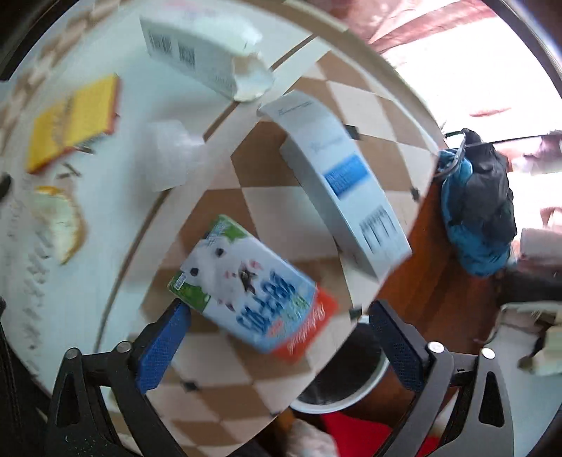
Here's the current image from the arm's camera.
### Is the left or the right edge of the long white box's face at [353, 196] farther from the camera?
the right edge

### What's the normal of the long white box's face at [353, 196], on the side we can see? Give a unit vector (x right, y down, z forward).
[0.21, 0.01, -0.98]

